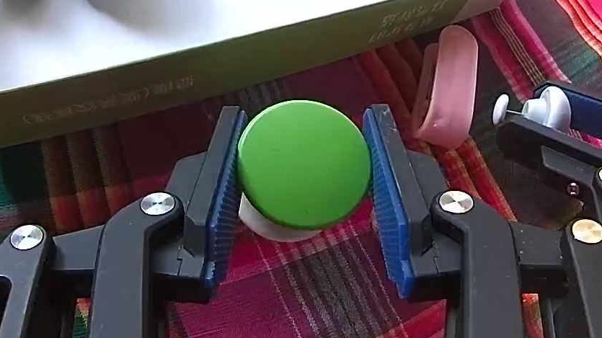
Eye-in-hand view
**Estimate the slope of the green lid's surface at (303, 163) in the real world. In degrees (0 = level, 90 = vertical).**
5 degrees.

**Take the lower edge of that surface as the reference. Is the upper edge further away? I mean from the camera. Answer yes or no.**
Yes.

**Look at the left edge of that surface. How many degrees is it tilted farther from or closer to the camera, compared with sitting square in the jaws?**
Closer by 5 degrees.

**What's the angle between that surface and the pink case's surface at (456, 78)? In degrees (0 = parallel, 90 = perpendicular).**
6 degrees.

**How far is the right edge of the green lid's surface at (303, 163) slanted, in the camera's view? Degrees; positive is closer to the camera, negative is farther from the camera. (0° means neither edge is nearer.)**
-7

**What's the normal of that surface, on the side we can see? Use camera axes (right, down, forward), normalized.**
(0.10, -0.33, -0.94)

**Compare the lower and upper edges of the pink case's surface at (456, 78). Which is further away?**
Upper.

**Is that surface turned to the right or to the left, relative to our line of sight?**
Right.

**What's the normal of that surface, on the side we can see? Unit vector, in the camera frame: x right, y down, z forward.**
(0.12, -0.22, -0.97)

